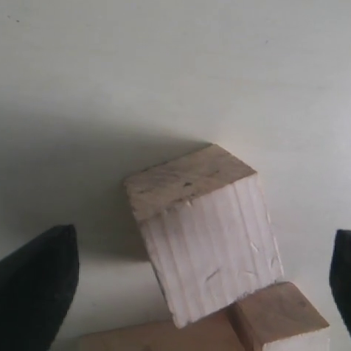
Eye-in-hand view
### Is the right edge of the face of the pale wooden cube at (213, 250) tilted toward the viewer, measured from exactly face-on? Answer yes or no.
No.

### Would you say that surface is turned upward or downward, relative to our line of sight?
Down.

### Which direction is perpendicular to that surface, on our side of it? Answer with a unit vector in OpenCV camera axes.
[0.23, 0.29, -0.93]

